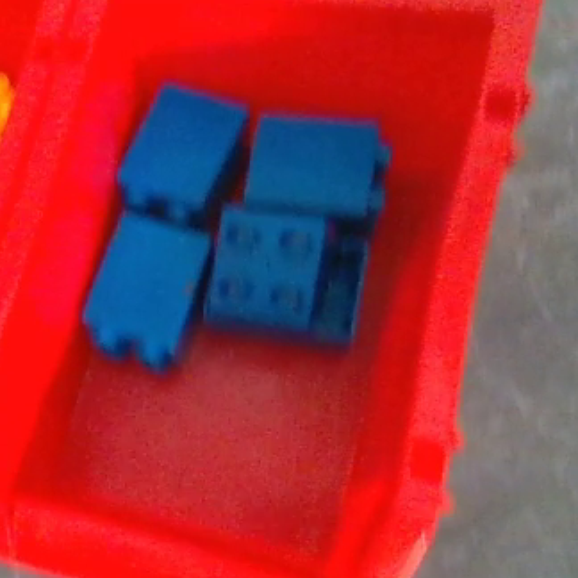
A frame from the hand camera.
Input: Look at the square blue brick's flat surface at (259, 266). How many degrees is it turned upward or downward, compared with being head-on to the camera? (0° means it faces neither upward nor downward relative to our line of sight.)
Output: 1 degree down
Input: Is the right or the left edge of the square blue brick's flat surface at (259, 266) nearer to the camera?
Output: right
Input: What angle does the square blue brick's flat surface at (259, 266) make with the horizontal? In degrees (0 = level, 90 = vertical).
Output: 25 degrees
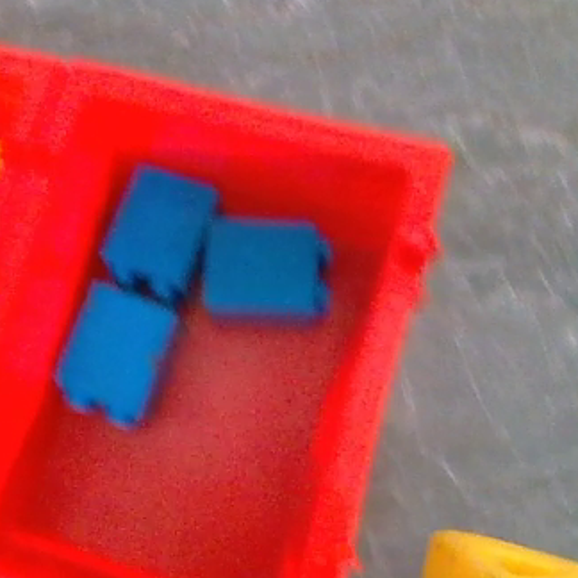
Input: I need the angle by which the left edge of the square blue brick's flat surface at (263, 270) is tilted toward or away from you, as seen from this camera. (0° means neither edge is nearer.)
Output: 3 degrees away
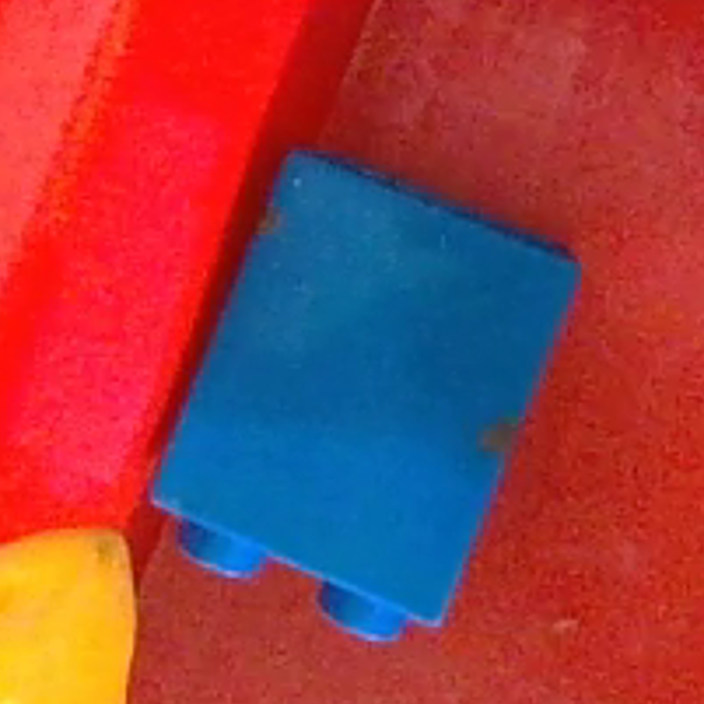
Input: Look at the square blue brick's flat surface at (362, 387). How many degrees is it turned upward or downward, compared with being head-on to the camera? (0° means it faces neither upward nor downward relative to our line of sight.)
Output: 5 degrees down
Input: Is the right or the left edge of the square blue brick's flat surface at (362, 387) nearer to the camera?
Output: right
